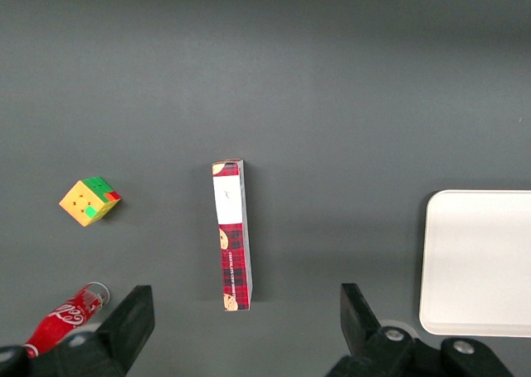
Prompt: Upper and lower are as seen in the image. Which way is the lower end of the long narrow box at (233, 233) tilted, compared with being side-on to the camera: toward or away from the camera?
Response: Away

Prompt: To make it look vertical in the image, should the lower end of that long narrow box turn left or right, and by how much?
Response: Turn it 5 degrees left

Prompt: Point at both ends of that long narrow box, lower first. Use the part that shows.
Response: (240, 311) and (226, 160)

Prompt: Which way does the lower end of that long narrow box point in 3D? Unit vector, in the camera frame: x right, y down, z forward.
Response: x=0.08, y=0.99, z=0.15

